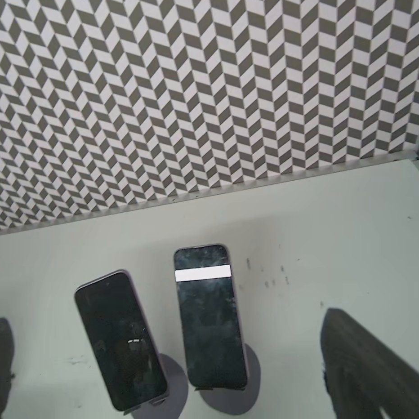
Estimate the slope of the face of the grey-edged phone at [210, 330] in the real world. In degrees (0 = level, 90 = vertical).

40 degrees.

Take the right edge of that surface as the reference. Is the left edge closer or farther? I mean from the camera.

Farther.

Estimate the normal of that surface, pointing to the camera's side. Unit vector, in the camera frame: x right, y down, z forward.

(-0.17, -0.01, -0.99)

